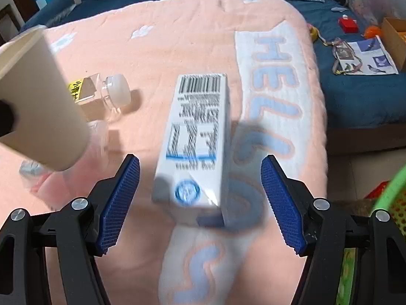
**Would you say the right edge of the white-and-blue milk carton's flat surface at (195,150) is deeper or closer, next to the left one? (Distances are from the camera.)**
Closer

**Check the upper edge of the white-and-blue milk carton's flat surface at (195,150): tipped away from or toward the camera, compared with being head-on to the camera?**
Away from the camera

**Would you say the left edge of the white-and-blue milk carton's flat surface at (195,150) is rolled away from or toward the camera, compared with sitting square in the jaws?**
Away from the camera

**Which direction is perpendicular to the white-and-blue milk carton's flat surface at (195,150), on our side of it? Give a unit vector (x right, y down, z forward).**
(-0.16, -0.47, -0.87)

